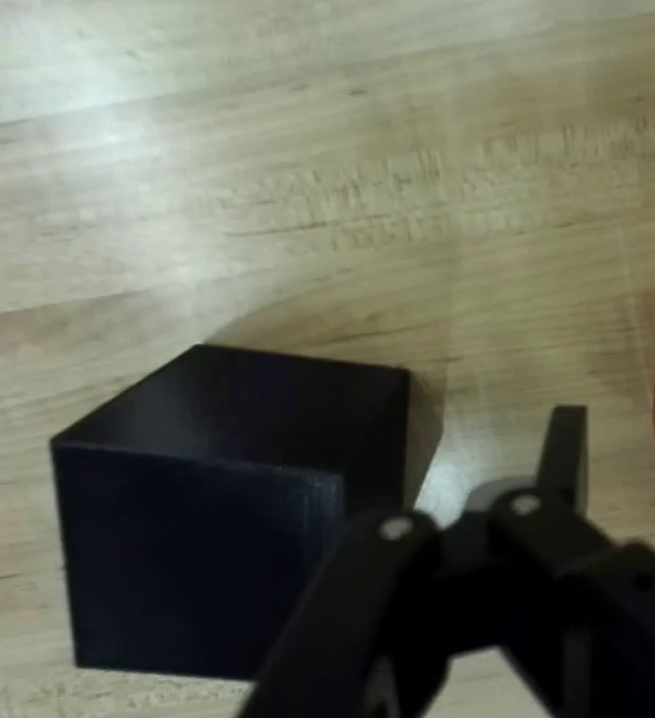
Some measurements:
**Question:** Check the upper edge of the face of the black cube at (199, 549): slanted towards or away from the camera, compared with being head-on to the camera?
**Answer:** Towards the camera

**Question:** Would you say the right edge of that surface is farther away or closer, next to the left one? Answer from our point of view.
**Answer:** Closer

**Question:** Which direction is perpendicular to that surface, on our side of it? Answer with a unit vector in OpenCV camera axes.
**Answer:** x=-0.33, y=0.34, z=-0.88

